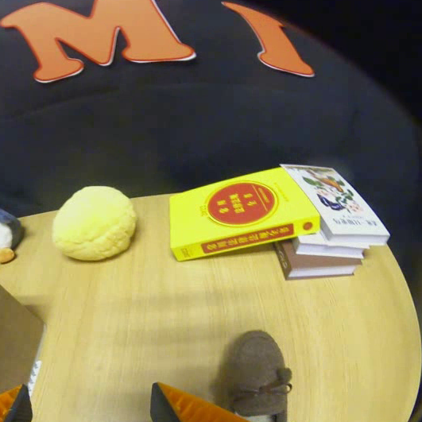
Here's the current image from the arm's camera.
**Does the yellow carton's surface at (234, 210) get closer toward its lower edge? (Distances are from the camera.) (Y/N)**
Y

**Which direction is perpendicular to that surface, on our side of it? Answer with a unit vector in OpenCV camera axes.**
(-0.29, -0.74, -0.61)

